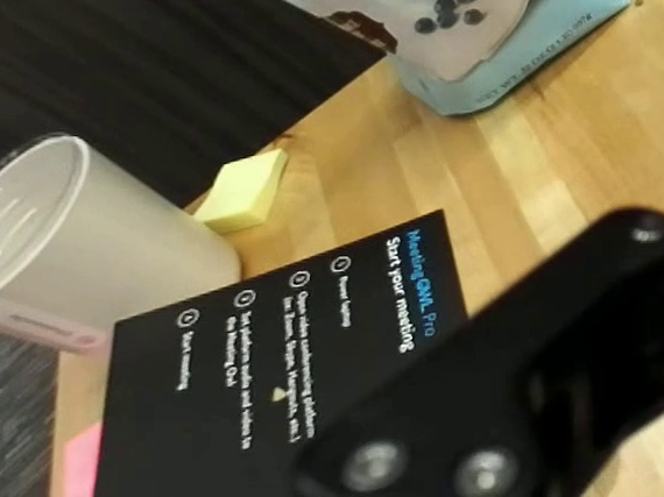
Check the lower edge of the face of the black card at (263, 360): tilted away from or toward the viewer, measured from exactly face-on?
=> Toward the viewer.
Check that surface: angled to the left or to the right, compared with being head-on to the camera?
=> To the left.
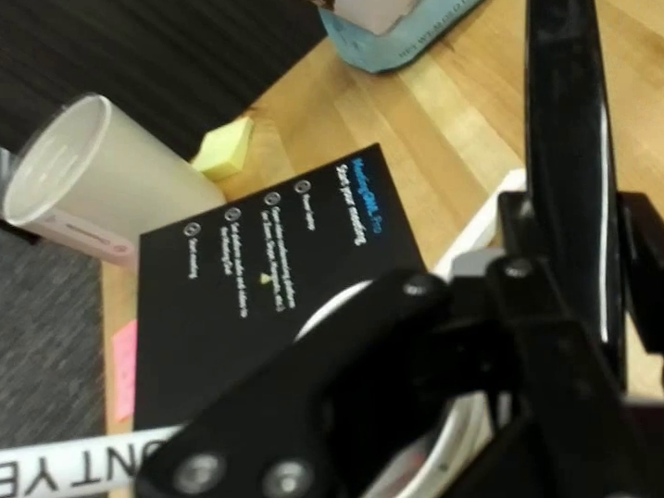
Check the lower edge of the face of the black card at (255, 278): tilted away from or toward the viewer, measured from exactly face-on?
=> Toward the viewer.
